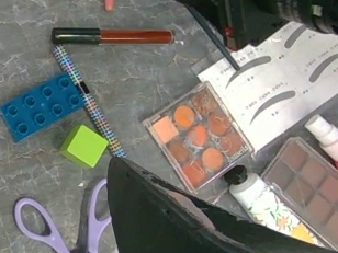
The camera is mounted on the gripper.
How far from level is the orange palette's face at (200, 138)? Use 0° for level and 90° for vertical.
2°
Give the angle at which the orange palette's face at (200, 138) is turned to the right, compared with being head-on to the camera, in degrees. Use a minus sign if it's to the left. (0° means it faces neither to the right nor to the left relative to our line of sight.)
31
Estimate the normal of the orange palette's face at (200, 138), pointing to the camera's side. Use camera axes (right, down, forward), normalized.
x=0.46, y=-0.15, z=-0.88
